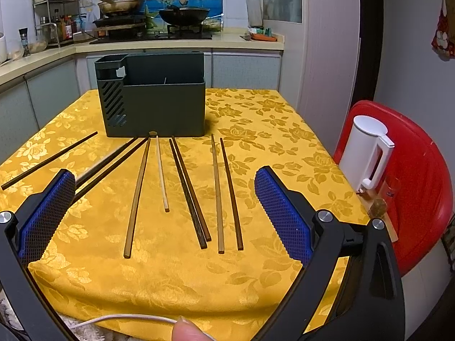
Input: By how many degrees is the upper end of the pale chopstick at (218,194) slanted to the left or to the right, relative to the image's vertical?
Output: 4° left.
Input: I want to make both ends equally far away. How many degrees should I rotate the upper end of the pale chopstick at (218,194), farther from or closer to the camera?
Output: Turn it 48° closer to the camera.
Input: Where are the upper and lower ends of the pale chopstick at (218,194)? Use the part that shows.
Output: (212,133) and (221,253)
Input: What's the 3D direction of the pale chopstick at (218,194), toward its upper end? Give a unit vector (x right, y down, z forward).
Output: x=-0.11, y=-0.64, z=0.76
